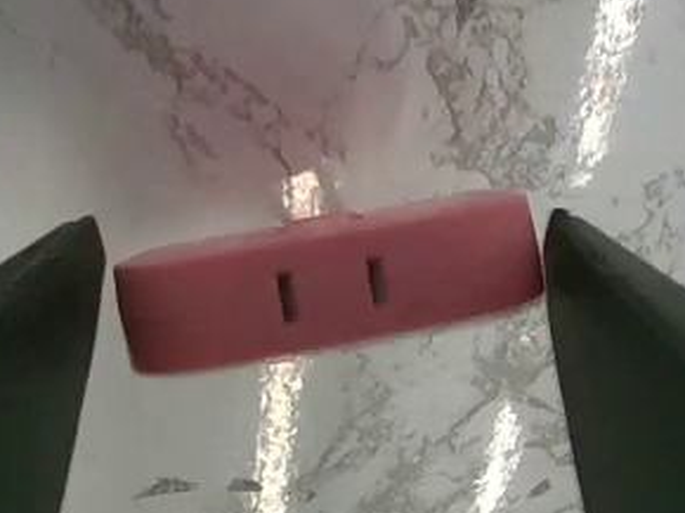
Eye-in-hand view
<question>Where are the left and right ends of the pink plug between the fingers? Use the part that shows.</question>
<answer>(120, 324) and (539, 246)</answer>
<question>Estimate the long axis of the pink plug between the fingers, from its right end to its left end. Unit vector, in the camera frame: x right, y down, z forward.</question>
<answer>[-0.98, 0.18, -0.06]</answer>
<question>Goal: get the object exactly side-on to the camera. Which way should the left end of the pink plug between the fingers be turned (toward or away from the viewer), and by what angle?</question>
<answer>Turn it away from the viewer by 2°</answer>
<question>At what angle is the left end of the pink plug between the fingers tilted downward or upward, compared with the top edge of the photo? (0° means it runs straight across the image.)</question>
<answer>Downward by 11°</answer>
